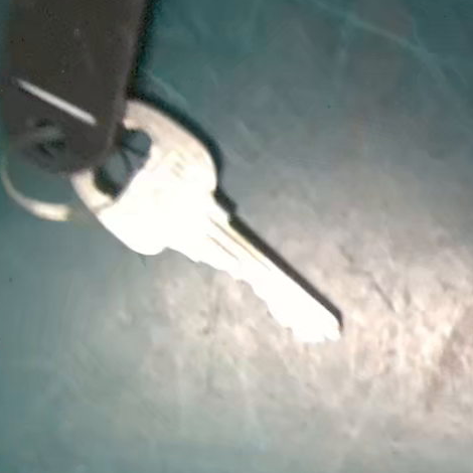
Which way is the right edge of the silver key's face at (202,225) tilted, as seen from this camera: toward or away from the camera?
toward
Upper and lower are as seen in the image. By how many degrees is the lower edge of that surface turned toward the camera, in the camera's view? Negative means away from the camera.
-20
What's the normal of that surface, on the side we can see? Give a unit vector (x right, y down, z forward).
(-0.43, 0.31, -0.85)
